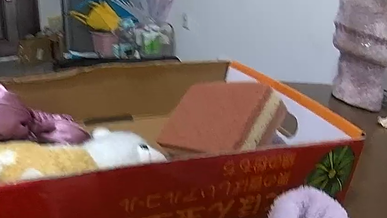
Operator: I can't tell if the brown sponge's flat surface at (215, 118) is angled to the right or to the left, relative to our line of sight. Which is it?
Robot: To the left.
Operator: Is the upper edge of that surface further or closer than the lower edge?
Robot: Further.
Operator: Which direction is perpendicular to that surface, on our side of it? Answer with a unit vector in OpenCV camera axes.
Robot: x=-0.59, y=-0.64, z=-0.49
